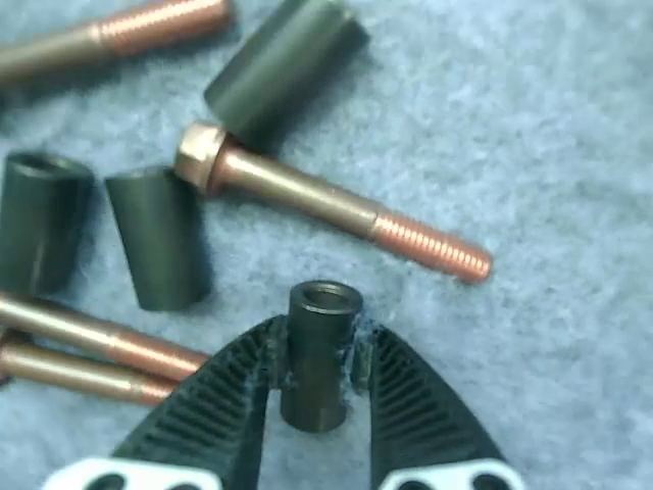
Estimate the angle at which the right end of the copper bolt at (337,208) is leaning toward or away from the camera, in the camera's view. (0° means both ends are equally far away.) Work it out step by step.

Ends: right (490,270); left (180,144)
Axis, left to right (right, down, forward): [0.93, 0.37, 0.08]
Result: away from the camera by 5 deg

